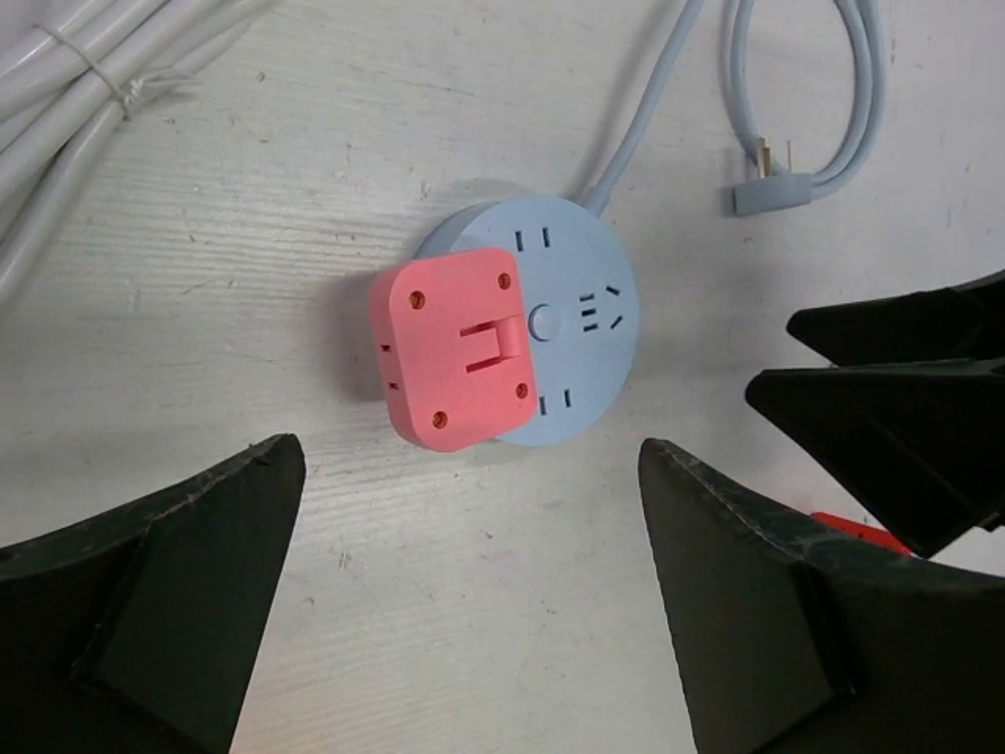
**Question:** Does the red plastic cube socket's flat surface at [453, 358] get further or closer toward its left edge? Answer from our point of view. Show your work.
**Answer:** Normal (right, down, forward): [0.61, 0.06, -0.79]
Result: closer

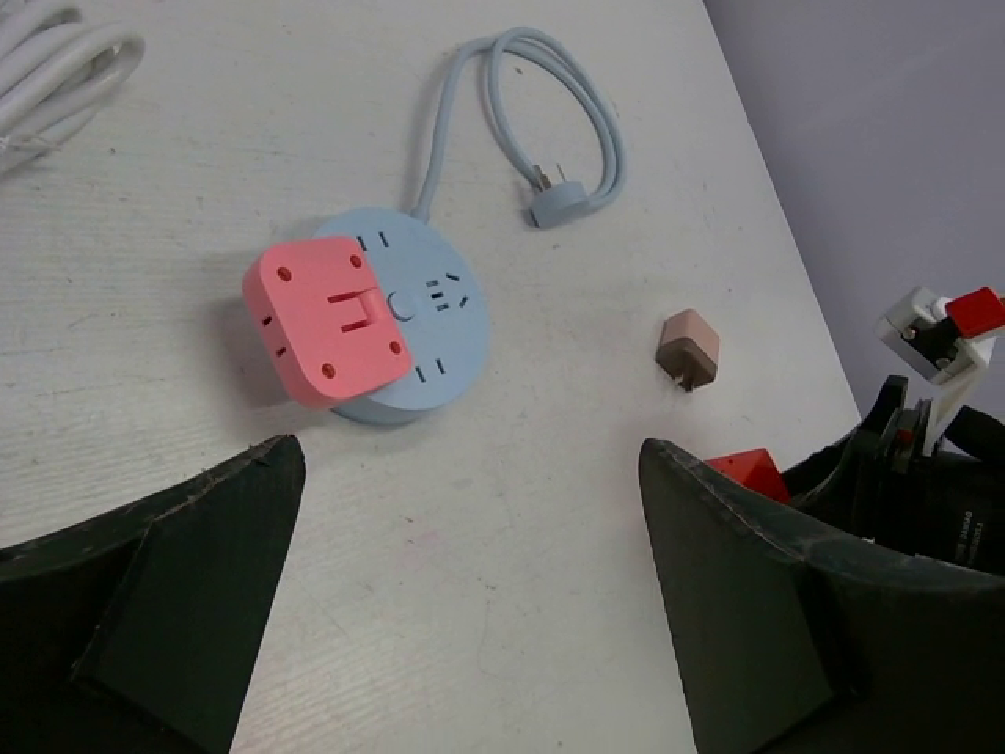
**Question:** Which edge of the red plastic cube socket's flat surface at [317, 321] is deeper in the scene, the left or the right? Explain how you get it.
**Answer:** Normal (right, down, forward): [0.70, -0.32, -0.64]
Result: the right edge

